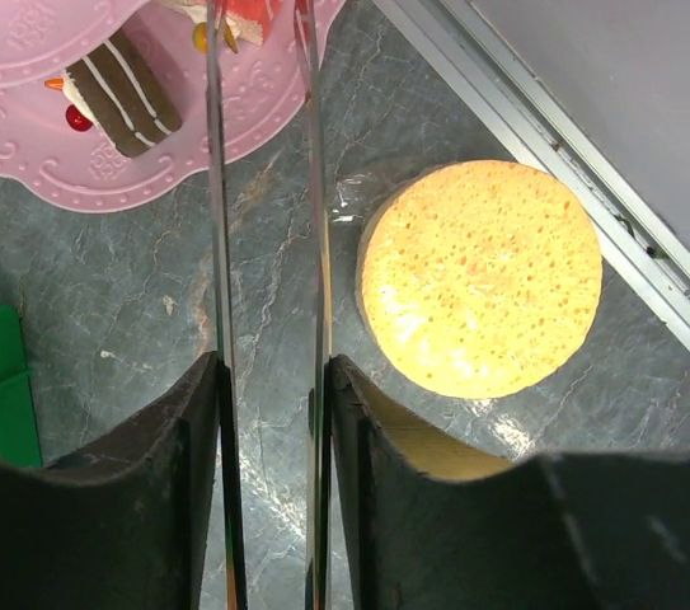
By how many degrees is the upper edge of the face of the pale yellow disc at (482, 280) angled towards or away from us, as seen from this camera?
5 deg towards us
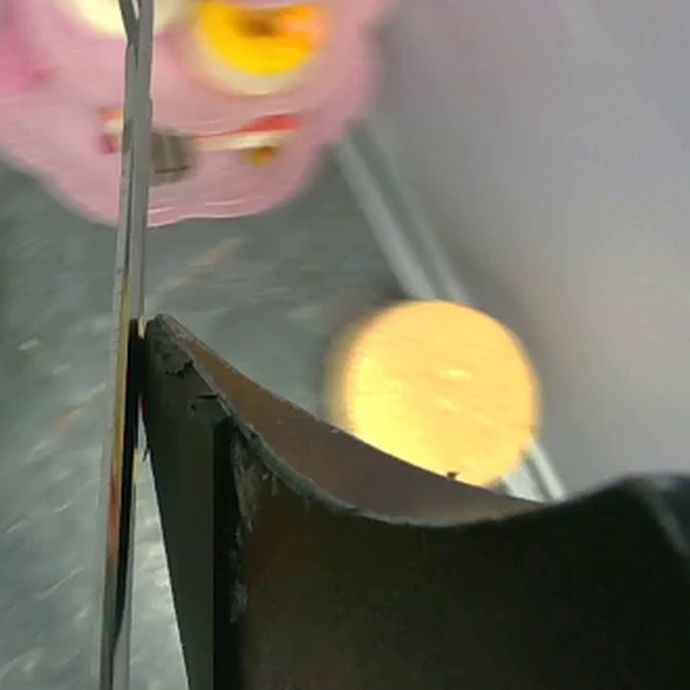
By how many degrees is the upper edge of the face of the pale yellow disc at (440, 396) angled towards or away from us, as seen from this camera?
0 deg
